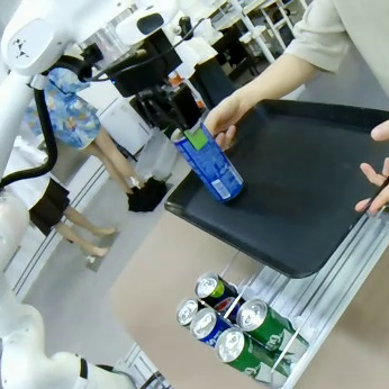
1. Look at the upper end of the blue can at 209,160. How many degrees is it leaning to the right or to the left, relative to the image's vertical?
To the left by 35 deg.
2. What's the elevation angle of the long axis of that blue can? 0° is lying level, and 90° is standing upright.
82 deg.
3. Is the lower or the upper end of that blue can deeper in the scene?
The lower end.
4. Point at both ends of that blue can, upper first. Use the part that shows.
183,124 and 234,197
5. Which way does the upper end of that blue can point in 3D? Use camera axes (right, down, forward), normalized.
[-0.52, -0.63, -0.57]
